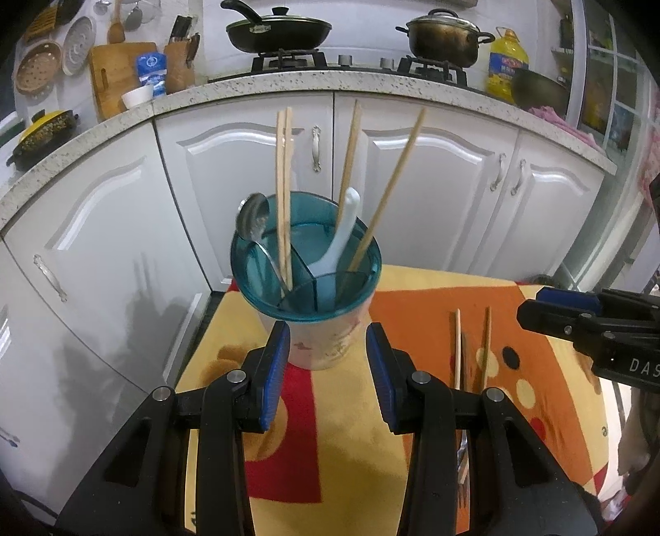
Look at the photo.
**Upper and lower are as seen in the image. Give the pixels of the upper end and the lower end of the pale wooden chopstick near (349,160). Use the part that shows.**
(360,100) and (337,222)

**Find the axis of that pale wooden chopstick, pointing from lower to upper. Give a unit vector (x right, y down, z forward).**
[0.17, -0.93, -0.33]

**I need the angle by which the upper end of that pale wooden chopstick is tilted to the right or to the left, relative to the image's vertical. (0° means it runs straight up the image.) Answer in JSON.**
{"direction": "right", "degrees": 10}

